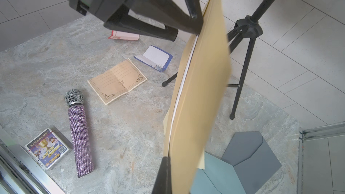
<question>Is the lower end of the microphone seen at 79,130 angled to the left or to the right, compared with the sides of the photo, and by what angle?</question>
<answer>To the right by 8 degrees</answer>
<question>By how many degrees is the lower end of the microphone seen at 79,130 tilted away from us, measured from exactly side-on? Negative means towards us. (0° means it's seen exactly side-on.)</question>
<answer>-17</answer>
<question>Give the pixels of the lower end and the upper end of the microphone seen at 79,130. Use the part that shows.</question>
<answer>85,174 and 73,88</answer>
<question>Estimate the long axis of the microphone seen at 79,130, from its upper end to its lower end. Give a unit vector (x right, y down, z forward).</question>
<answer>(0.39, 0.88, -0.28)</answer>
